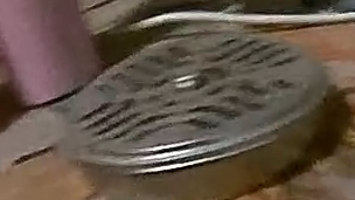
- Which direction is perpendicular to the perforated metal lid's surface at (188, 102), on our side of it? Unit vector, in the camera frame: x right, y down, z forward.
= [-0.23, -0.85, -0.47]
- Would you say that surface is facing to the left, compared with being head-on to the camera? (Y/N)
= Y
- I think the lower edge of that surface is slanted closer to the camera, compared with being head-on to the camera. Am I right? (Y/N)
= Y
